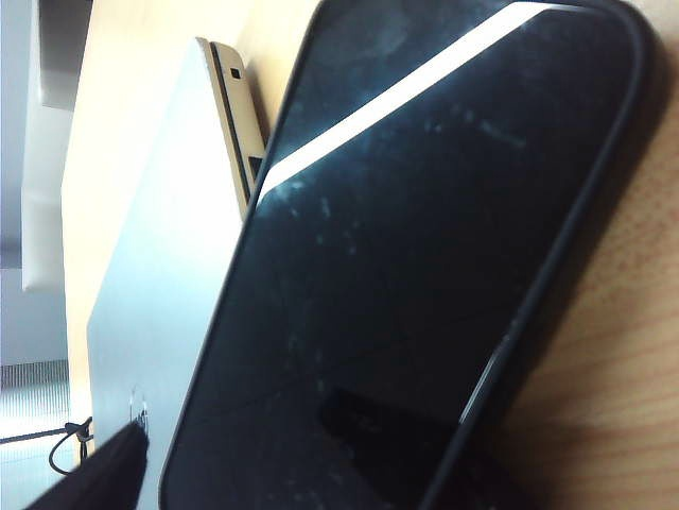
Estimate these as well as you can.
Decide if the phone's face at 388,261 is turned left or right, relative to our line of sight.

left

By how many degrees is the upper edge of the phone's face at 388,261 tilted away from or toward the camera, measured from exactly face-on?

away from the camera by 5°

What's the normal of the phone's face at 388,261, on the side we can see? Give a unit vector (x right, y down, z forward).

x=-0.72, y=-0.08, z=-0.69

